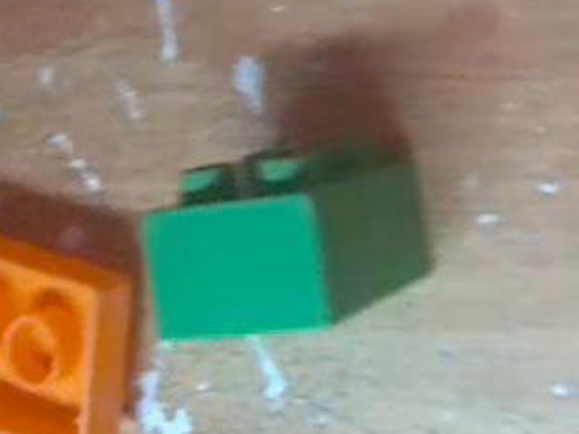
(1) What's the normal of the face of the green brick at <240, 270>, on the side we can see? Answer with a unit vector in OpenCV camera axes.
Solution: (-0.57, 0.19, -0.80)
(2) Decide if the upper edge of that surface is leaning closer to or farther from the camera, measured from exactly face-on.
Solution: closer
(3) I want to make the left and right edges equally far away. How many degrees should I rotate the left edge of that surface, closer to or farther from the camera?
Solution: turn it 38 degrees closer to the camera
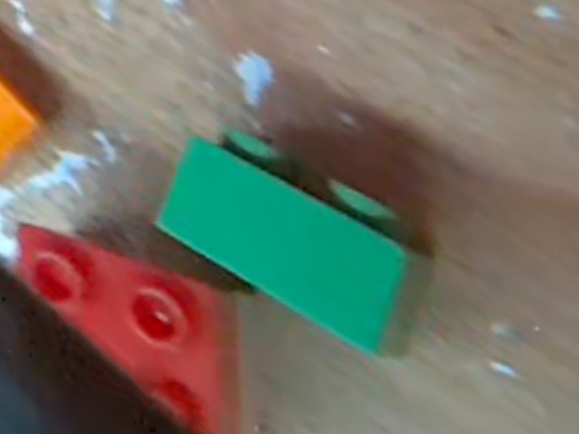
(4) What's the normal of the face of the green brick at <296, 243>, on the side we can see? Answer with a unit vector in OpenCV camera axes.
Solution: (-0.13, -0.05, -0.99)
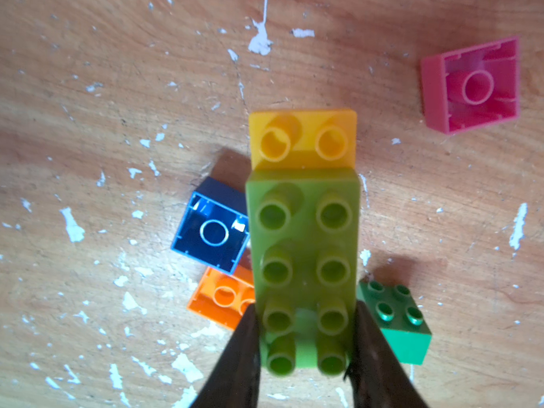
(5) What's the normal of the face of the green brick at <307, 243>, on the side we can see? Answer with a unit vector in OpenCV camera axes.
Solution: (-0.13, 0.40, -0.91)
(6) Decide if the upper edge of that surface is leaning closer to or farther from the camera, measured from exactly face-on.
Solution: closer
